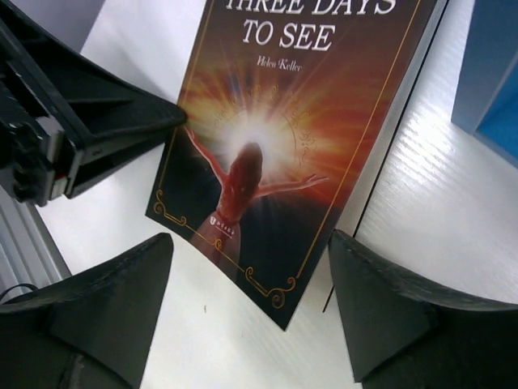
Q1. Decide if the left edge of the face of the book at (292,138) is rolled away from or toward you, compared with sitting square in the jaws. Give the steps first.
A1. Normal (right, down, forward): x=-0.53, y=-0.01, z=-0.85
Line between the fingertips: x=1.00, y=-0.01, z=-0.01
Result: Away

